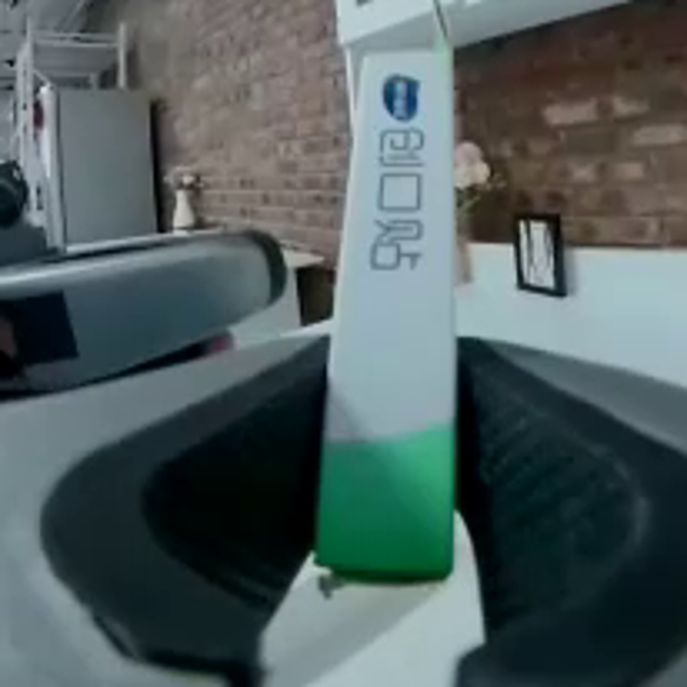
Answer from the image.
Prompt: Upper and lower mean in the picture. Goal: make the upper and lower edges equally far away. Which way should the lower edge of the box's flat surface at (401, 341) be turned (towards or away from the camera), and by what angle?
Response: Turn it away from the camera by 13 deg.

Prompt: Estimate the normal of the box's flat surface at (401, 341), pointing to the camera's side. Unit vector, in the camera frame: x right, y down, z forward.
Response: x=-0.17, y=-0.22, z=-0.96

